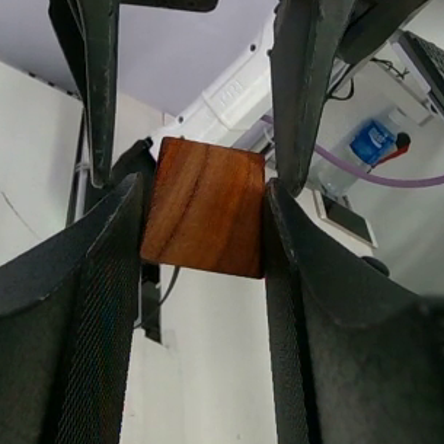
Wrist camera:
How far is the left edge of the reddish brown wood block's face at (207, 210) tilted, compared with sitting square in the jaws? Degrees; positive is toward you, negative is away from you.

9

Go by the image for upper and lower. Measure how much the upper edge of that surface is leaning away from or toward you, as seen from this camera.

33 deg away

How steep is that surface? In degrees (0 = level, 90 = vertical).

31 deg

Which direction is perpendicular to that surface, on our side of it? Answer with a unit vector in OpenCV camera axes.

[0.16, -0.53, -0.84]

